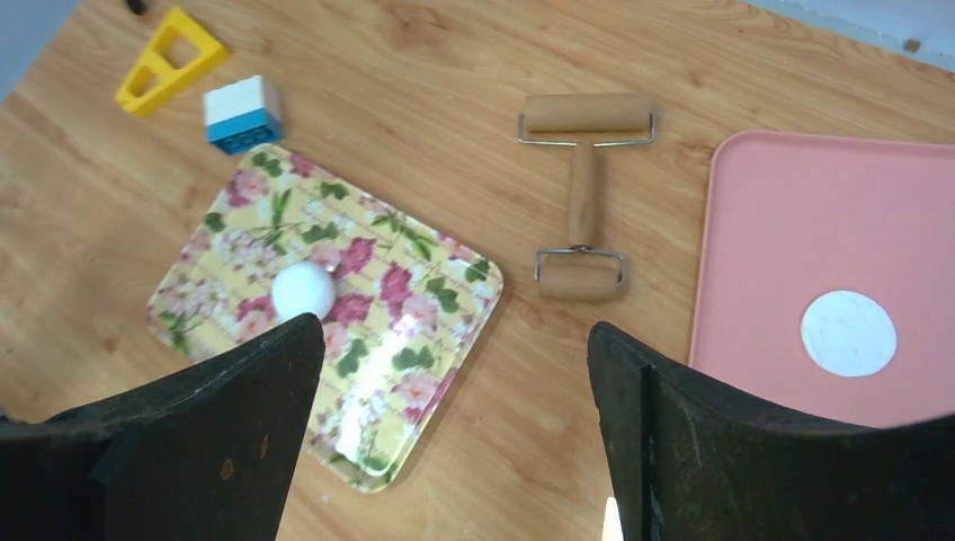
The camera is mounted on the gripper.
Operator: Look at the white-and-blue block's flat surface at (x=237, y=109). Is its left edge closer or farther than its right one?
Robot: Farther
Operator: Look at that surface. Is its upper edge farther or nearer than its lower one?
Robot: Farther
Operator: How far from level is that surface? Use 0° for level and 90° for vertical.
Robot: 1 degree
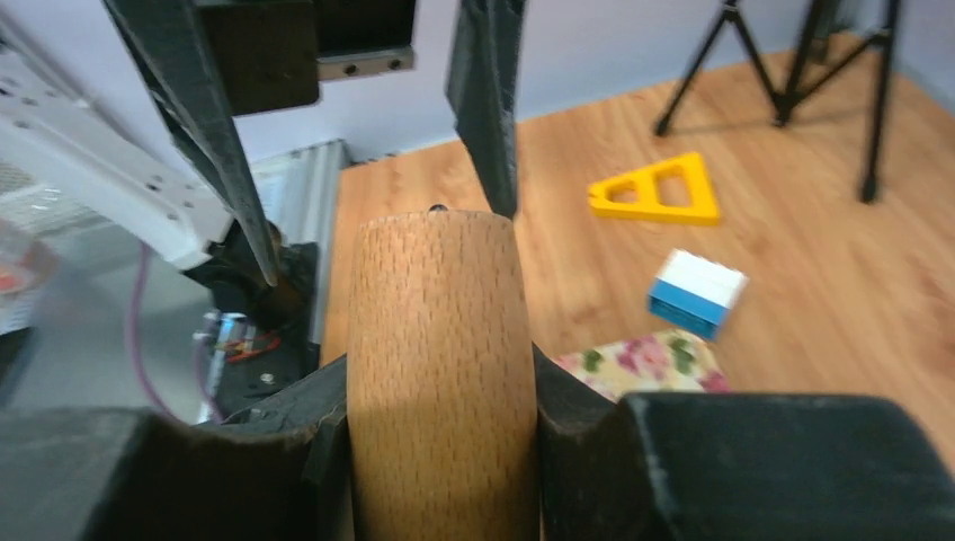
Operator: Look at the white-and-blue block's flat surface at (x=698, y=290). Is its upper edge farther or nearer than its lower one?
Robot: Farther
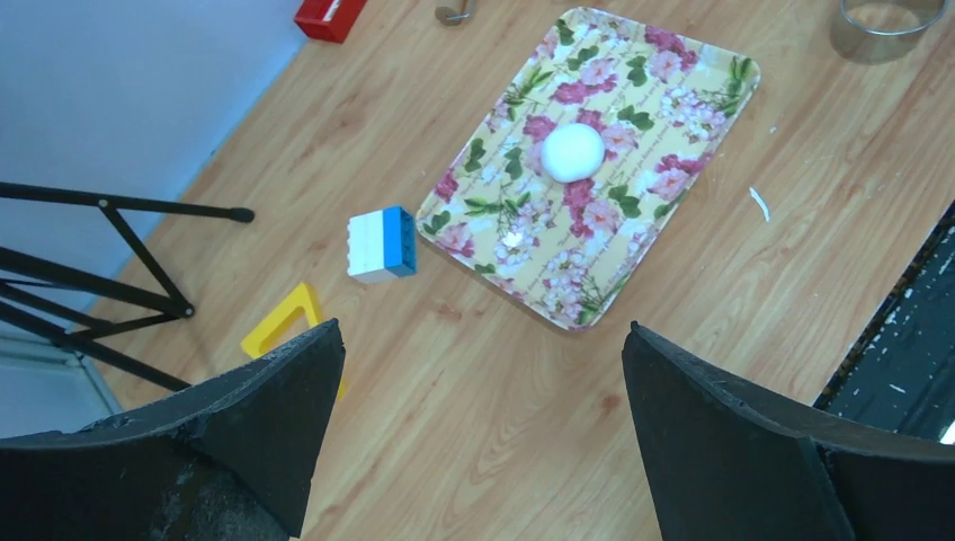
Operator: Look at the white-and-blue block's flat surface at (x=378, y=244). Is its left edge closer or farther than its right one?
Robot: Farther
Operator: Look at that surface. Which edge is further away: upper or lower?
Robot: The upper edge
